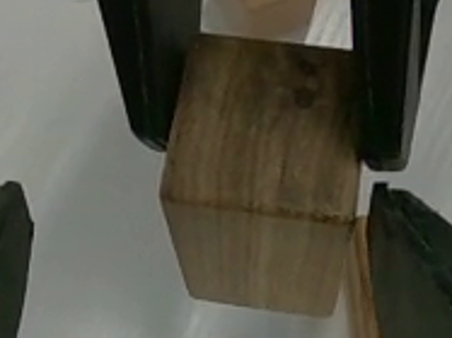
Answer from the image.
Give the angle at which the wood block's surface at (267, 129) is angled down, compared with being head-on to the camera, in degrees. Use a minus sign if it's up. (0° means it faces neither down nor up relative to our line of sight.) -24
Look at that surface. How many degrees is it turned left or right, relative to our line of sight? 1° left
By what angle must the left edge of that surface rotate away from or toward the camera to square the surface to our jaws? turn it 2° toward the camera
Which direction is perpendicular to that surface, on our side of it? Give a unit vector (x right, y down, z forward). x=-0.05, y=-0.36, z=-0.93
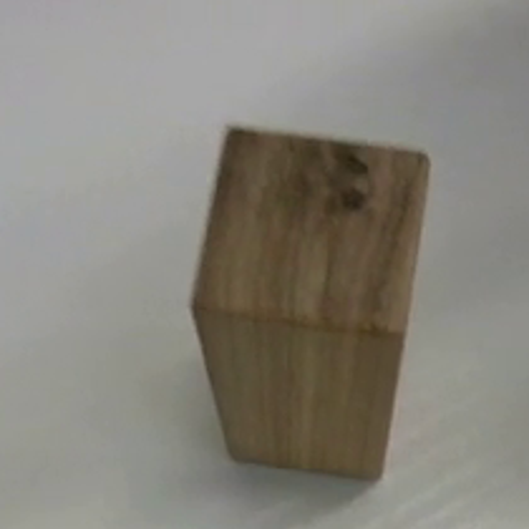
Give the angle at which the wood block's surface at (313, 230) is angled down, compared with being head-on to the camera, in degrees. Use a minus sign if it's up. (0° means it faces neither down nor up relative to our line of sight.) -32
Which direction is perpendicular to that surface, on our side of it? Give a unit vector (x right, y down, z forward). x=-0.05, y=-0.51, z=-0.86
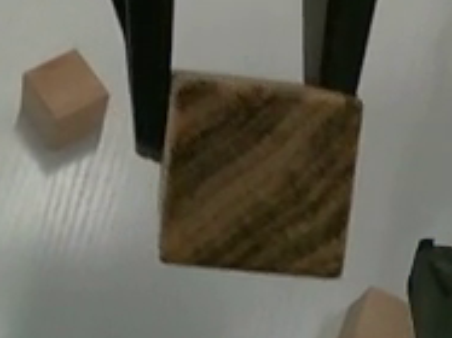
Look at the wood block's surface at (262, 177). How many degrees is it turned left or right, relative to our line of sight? 6° right
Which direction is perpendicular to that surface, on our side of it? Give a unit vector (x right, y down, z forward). x=0.07, y=0.14, z=-0.99
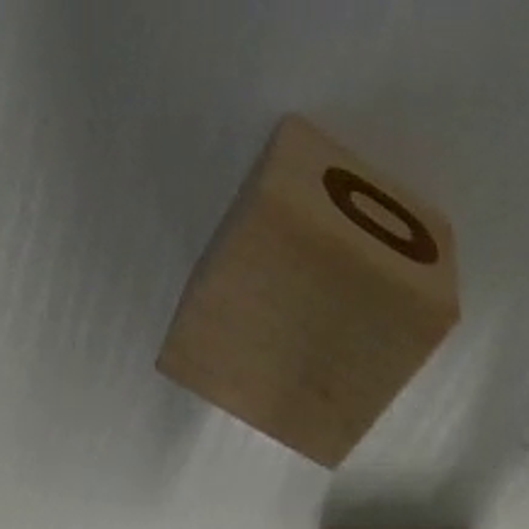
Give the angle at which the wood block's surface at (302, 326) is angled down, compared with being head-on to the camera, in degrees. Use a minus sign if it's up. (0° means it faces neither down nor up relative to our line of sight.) 27
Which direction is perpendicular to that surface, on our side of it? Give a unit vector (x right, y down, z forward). x=-0.11, y=0.39, z=-0.91
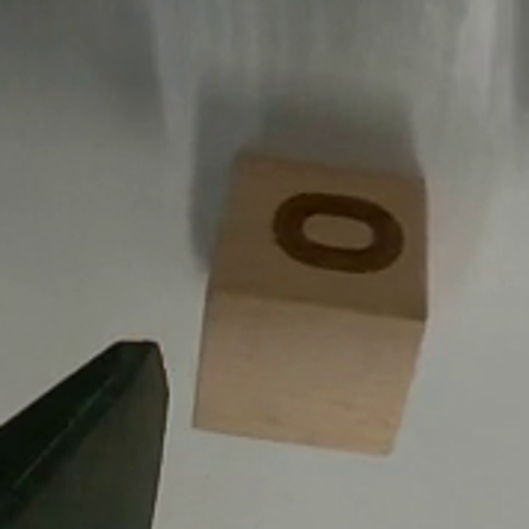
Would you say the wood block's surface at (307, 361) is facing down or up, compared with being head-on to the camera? down
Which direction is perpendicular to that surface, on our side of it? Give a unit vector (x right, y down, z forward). x=-0.09, y=0.65, z=-0.75
